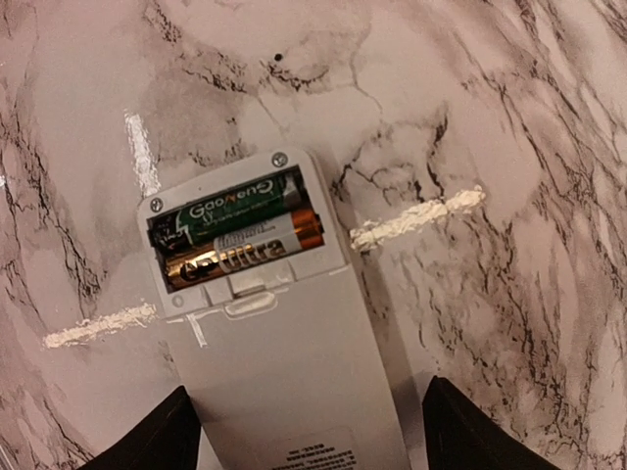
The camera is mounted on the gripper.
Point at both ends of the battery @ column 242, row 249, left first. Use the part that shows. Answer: column 166, row 278 and column 319, row 220
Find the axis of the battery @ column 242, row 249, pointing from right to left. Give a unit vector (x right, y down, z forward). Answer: x=-0.94, y=0.35, z=0.01
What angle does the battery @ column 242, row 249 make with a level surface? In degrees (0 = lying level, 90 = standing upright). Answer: 0 degrees
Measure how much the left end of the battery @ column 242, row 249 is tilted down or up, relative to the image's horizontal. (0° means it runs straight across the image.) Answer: down by 21 degrees
